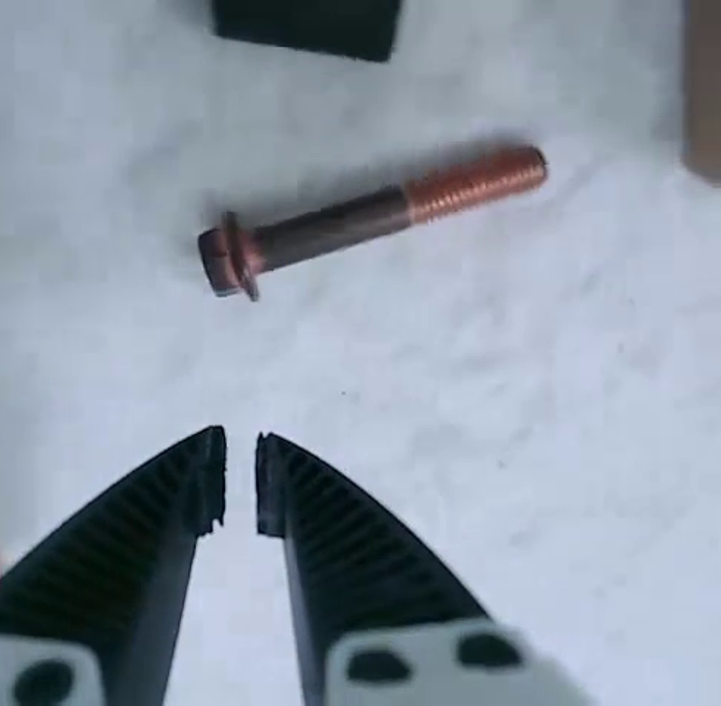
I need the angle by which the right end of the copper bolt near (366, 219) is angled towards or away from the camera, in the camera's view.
4 deg away from the camera

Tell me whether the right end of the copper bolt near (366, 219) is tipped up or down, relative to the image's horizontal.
Up

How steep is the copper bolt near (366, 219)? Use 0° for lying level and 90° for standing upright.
2 deg

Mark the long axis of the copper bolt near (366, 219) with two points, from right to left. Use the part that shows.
(545, 162) and (205, 269)

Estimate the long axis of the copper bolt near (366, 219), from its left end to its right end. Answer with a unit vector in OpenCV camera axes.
[0.96, -0.28, 0.00]

